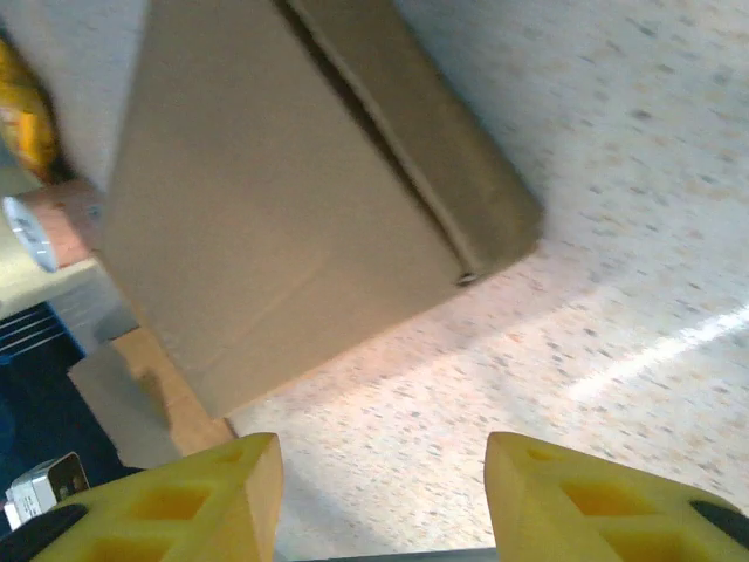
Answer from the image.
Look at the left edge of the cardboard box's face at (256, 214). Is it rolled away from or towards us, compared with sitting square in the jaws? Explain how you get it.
Normal (right, down, forward): [-0.60, 0.42, -0.68]
Line between the fingertips: [1.00, -0.01, -0.01]
Result: Away.
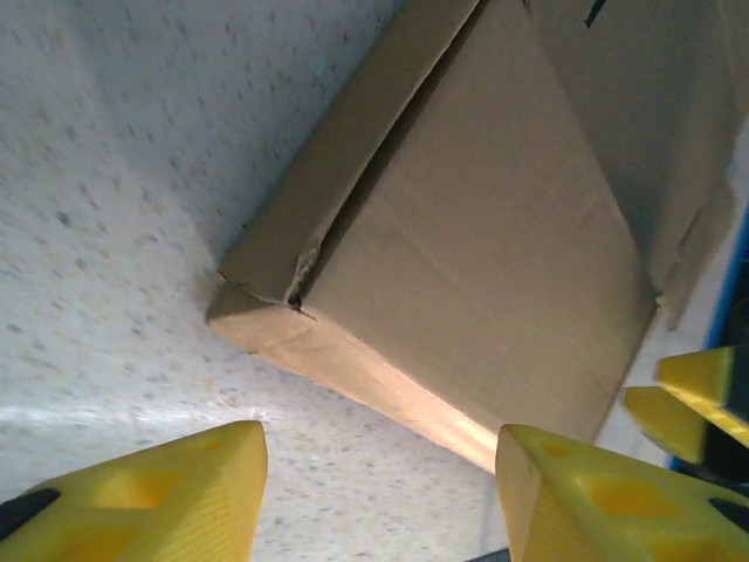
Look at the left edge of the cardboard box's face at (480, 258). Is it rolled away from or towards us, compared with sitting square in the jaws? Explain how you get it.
Normal (right, down, forward): [0.62, 0.17, -0.76]
Line between the fingertips: [1.00, 0.00, -0.02]
Result: Towards.
